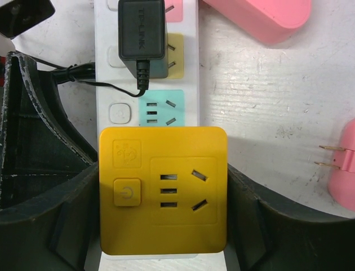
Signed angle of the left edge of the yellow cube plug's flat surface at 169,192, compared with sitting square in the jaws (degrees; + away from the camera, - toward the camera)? -1
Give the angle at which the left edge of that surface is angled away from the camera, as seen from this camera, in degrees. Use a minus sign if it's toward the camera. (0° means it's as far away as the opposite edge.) -1
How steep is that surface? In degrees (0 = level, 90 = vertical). 22°
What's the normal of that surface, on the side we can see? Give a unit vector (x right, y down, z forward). (0.06, 0.00, -1.00)
